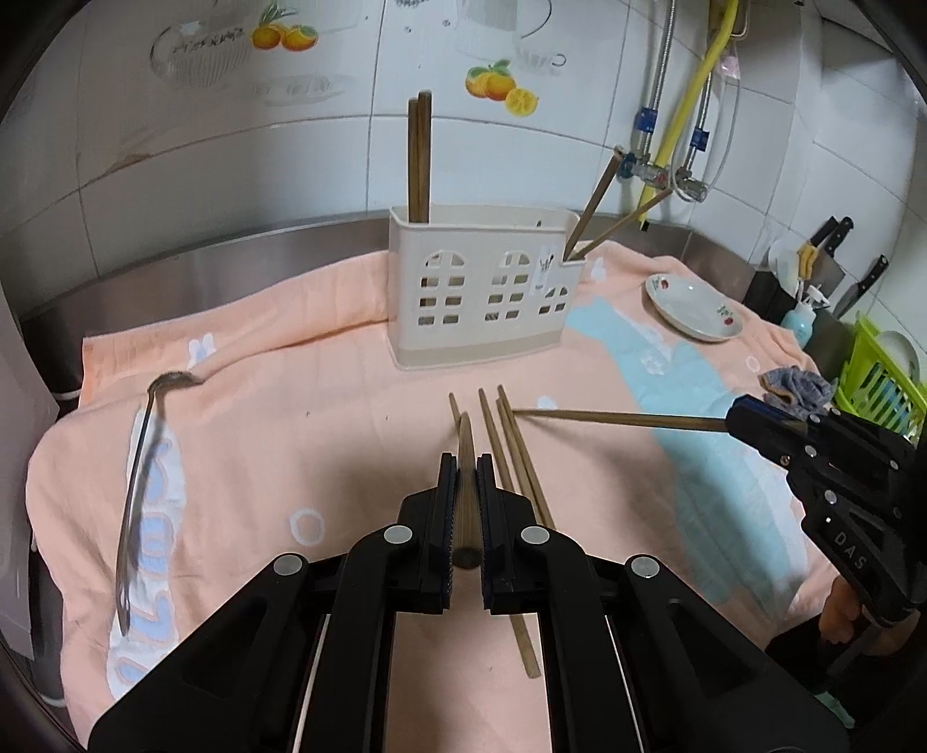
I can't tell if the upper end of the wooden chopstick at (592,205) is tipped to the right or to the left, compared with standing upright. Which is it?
right
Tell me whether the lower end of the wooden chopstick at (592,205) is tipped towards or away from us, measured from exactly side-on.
away
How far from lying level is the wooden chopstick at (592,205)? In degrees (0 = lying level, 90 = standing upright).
61°
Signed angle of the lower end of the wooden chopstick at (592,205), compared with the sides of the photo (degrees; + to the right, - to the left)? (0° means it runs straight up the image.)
-29
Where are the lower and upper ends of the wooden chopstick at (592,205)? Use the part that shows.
(562,259) and (620,152)
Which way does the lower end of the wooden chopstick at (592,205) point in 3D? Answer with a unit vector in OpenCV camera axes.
(-0.10, 0.32, 0.94)
